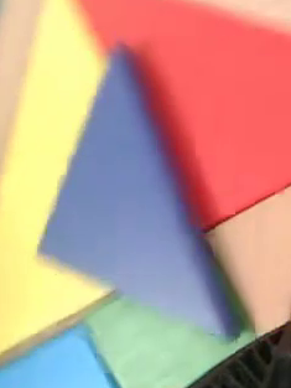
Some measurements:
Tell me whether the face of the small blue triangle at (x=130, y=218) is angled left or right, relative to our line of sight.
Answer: left
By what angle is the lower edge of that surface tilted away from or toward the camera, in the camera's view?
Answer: 3 degrees away
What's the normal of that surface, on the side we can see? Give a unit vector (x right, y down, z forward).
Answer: (-0.44, 0.00, -0.90)
